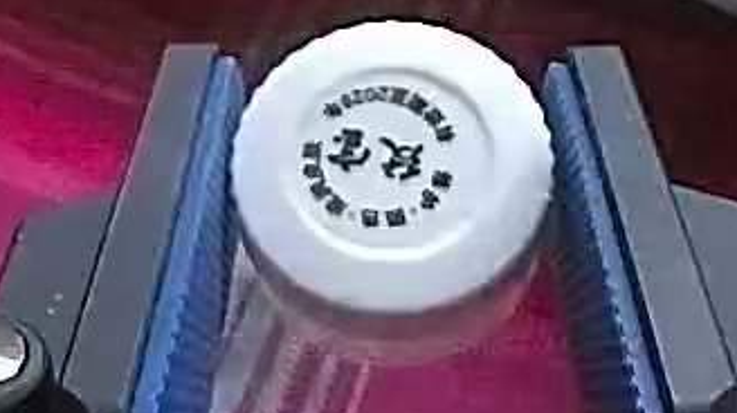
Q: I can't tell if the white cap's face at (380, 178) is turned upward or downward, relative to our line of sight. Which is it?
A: up
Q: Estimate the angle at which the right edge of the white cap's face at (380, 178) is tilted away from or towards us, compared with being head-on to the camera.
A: towards by 2°
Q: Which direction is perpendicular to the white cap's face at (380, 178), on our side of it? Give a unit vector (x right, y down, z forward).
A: (-0.05, -0.33, -0.94)
